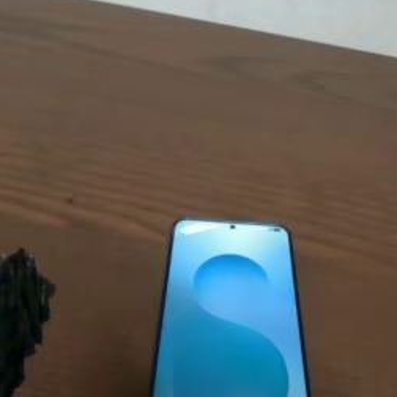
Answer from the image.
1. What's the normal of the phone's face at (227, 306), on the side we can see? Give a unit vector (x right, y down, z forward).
(0.09, -0.73, -0.68)
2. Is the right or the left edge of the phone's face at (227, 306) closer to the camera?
The left edge.
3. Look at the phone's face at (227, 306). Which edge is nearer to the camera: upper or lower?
The lower edge.
